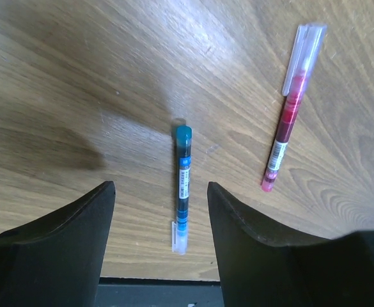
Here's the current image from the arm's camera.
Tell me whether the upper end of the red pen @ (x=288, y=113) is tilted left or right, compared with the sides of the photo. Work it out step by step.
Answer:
Ends: upper (x=313, y=23); lower (x=267, y=191)
Result: Right.
